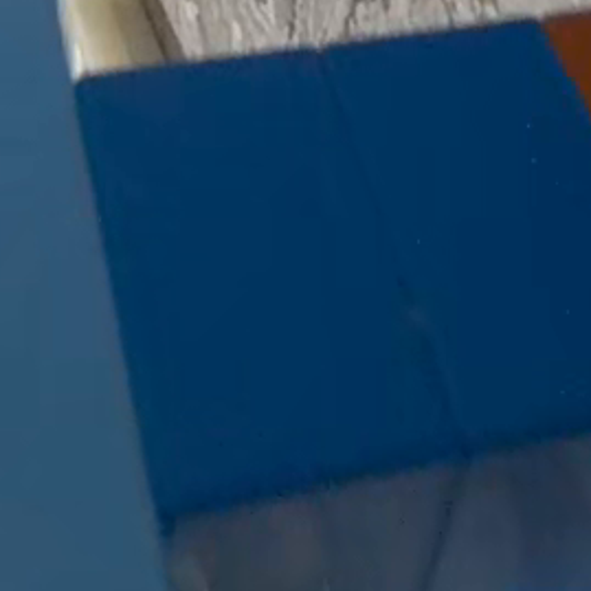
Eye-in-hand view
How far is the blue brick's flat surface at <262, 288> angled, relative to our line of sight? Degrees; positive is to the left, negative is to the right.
-7
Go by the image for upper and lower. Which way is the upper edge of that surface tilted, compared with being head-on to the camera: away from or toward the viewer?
Away
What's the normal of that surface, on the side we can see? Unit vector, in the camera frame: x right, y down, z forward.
x=0.11, y=-0.58, z=-0.80
